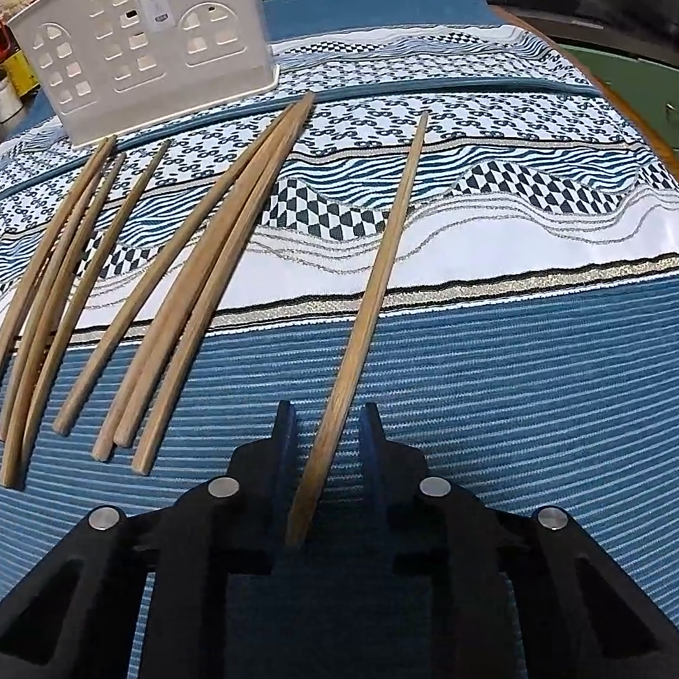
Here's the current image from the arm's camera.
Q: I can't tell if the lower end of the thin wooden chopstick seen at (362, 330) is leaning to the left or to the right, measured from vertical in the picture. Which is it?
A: Left
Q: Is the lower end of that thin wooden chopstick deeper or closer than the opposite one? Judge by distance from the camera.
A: Closer
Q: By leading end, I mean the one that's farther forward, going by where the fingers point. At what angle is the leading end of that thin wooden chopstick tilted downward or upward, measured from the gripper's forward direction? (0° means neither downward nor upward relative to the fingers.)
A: Up by 47 deg
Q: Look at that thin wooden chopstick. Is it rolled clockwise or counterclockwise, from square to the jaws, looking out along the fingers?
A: CW
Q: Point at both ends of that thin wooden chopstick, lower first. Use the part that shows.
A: (289, 546) and (426, 111)
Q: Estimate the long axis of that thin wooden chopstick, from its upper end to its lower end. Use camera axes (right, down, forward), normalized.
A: [-0.30, 0.86, -0.42]
